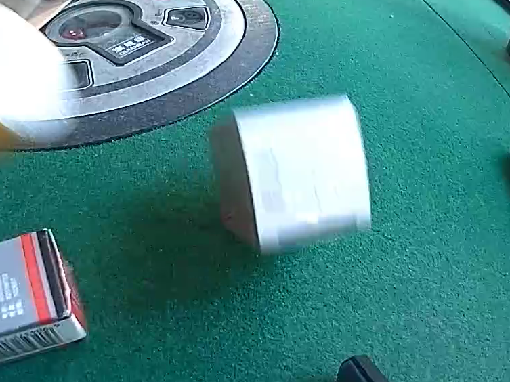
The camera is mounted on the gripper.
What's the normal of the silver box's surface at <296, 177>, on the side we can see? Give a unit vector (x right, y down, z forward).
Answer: x=0.28, y=-0.17, z=-0.95
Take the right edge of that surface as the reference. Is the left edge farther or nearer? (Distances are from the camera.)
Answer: nearer
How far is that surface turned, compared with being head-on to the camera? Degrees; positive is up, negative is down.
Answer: 12
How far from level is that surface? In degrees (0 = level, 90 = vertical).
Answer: 31°
